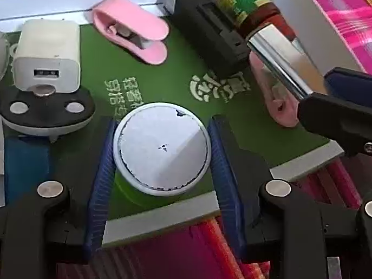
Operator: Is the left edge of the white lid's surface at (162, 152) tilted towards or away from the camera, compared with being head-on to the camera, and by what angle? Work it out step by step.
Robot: Normal (right, down, forward): [0.18, -0.30, -0.94]
Result: 7° towards the camera
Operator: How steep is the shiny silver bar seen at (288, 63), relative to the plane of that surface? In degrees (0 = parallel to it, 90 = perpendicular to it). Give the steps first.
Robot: Ends: upper (257, 27); lower (317, 99)
Axis, lower to upper (right, down, forward): [-0.59, -0.80, 0.07]
Other normal: [0.18, -0.30, -0.94]
Result: 4°
